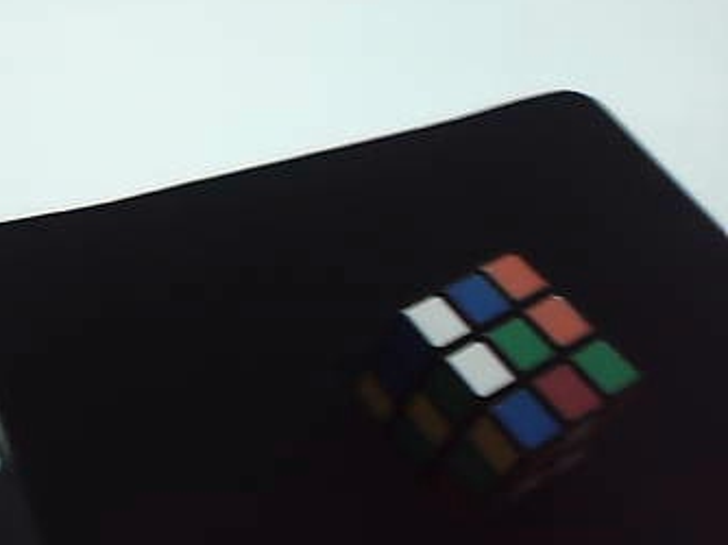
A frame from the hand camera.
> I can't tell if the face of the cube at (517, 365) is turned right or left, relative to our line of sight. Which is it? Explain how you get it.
Normal (right, down, forward): [0.30, -0.54, -0.79]
Result: Right.
